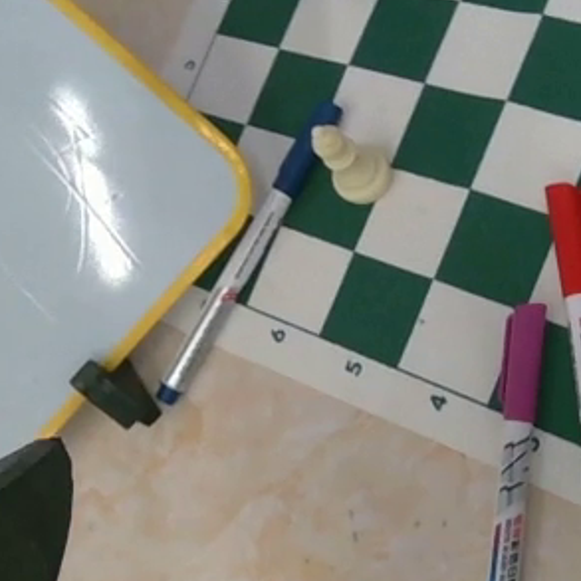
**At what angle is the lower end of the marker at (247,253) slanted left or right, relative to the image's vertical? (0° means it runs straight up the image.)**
left by 29 deg

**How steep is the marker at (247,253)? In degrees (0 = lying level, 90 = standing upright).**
2 deg

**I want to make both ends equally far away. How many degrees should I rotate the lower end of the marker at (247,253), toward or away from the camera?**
turn it toward the camera by 2 deg

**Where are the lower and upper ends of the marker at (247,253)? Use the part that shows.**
(164,404) and (332,102)

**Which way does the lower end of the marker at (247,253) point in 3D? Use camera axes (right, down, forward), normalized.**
x=-0.49, y=0.87, z=0.05

